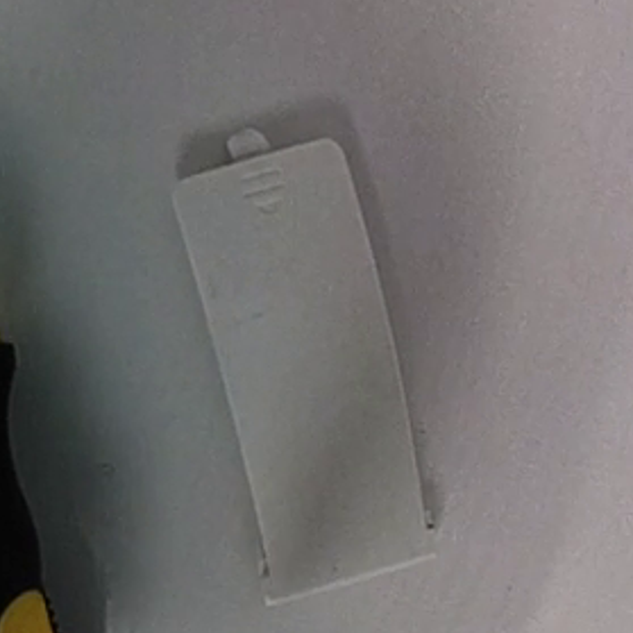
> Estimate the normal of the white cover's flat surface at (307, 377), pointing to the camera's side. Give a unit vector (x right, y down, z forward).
(0.23, 0.13, -0.96)
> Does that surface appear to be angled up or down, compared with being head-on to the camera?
Down.
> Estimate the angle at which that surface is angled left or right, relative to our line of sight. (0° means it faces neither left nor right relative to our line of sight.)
13 degrees right.
